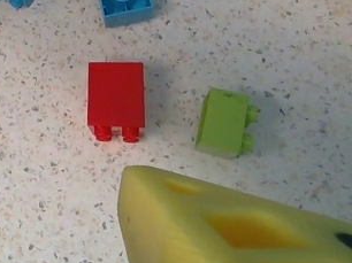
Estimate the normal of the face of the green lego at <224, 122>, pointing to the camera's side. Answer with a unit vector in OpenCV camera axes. [0.07, -0.17, -0.98]
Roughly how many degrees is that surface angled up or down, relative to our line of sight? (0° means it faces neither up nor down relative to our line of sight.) up by 11°
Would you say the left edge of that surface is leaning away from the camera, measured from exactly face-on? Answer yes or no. no
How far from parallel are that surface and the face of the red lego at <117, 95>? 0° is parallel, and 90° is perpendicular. 0°
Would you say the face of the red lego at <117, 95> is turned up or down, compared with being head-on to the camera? up
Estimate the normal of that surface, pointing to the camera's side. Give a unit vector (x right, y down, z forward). [0.07, -0.17, -0.98]
